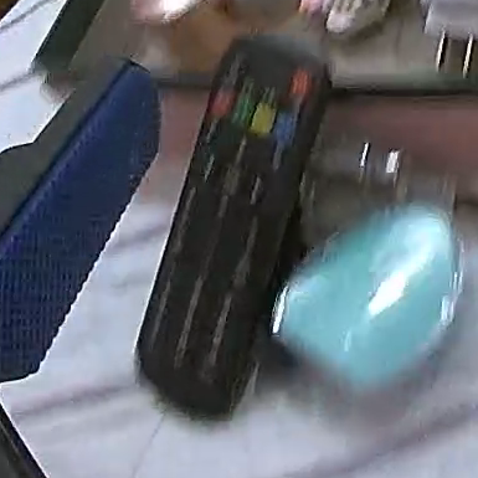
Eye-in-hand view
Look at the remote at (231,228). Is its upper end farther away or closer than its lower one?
closer
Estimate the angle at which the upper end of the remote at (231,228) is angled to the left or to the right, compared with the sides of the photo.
17 deg to the right
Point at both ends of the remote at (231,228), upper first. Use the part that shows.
(290,43) and (180,412)
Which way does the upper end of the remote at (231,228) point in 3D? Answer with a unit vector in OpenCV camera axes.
(0.29, -0.93, -0.23)
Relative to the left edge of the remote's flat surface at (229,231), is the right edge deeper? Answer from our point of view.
no
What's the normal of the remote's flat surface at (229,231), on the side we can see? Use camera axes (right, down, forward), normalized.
(-0.55, 0.03, -0.84)
